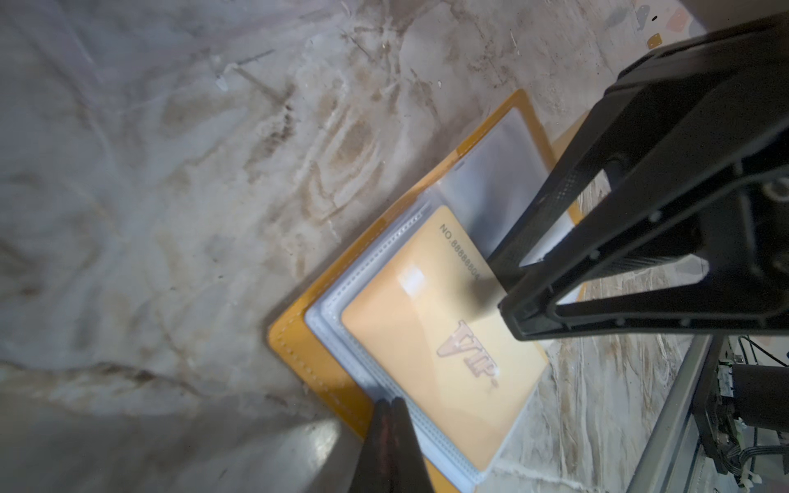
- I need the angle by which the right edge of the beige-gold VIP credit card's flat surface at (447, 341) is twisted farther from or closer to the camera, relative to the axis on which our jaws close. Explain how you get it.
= Normal (right, down, forward): [0.44, -0.10, -0.89]
Line between the fingertips: [1.00, 0.00, 0.03]
Result: farther from the camera by 25°
